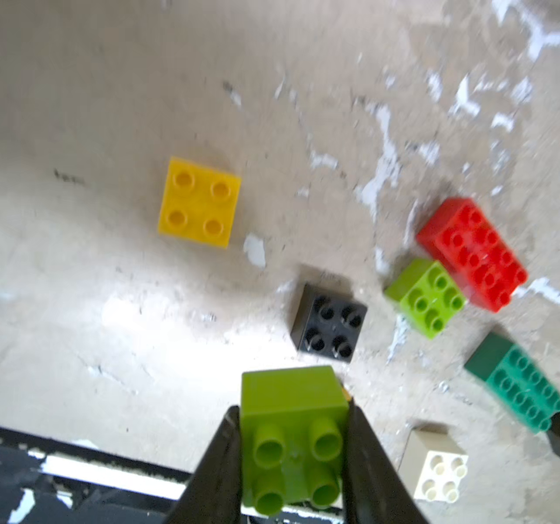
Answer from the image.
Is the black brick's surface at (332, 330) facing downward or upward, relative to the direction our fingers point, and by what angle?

upward by 20 deg

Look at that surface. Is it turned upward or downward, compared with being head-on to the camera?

downward

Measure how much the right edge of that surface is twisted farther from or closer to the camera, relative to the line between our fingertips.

farther from the camera by 12 deg

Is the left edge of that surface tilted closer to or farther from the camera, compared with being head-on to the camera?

closer to the camera

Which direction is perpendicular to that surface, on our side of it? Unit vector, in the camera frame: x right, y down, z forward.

[0.15, 0.13, -0.98]

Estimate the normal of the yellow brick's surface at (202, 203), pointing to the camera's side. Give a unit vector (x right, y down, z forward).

[0.18, 0.16, -0.97]

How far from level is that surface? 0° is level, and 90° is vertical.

1 deg

